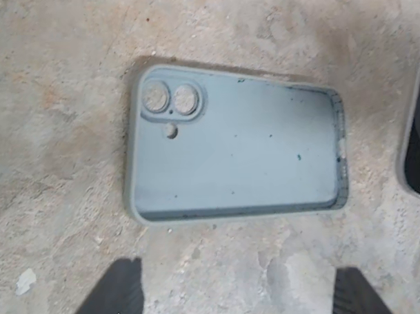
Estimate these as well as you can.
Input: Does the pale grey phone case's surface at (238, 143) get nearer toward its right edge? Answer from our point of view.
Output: no
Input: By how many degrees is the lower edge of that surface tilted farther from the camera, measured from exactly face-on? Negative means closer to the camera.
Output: -4
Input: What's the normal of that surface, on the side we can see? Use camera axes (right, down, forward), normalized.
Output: (0.51, -0.04, -0.86)
